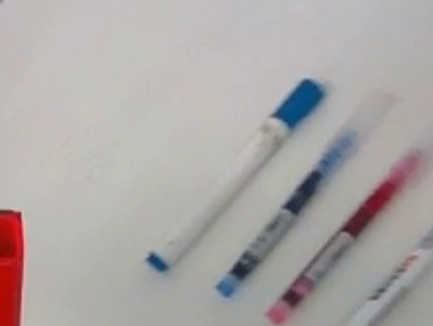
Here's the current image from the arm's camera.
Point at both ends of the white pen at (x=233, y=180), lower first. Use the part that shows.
(x=157, y=270) and (x=316, y=82)
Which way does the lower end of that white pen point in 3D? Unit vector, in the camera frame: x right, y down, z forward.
x=-0.61, y=0.74, z=-0.29
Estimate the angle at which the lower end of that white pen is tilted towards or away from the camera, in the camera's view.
17 degrees towards.
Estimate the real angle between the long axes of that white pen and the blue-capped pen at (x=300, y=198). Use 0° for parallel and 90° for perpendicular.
5 degrees.
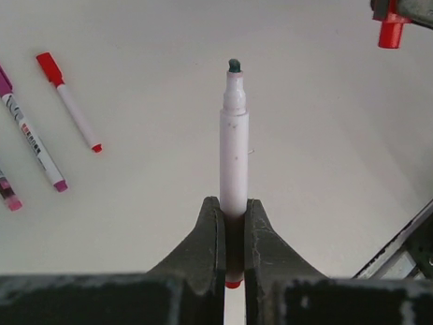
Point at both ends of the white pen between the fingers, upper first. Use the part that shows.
(x=234, y=59) and (x=235, y=288)
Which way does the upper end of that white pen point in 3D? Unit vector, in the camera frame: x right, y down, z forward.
x=-0.02, y=-0.93, z=-0.36
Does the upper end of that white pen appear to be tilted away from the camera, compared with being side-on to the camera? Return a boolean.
False
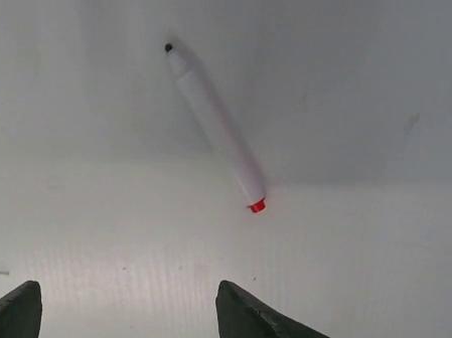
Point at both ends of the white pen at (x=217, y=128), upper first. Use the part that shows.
(x=166, y=45) and (x=266, y=207)
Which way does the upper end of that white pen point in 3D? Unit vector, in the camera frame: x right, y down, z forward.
x=-0.52, y=-0.84, z=-0.16
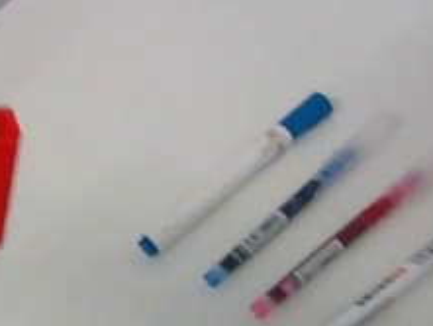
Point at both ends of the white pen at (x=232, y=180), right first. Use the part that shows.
(x=326, y=97) and (x=146, y=255)
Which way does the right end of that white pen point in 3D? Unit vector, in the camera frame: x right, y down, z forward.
x=0.69, y=-0.64, z=0.33
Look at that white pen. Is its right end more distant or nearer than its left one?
More distant.
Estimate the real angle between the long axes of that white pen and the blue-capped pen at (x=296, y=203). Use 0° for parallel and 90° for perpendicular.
5 degrees.
